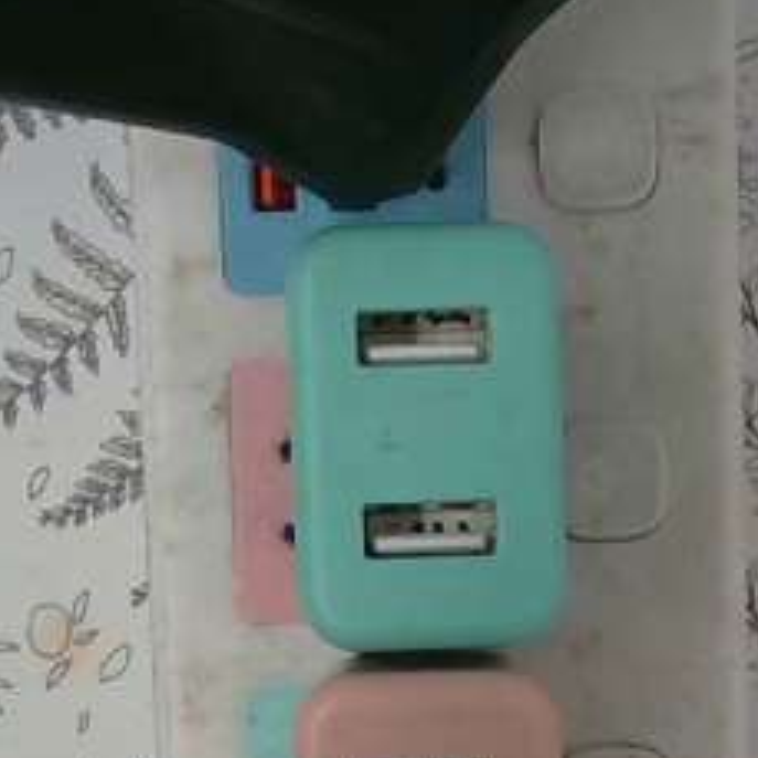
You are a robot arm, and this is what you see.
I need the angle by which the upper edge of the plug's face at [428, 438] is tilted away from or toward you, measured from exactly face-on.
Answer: Away by 8°
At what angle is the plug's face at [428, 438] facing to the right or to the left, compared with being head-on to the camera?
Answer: Right by 5°
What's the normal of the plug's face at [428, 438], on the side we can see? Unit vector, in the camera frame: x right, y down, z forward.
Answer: (0.05, -0.17, -0.98)
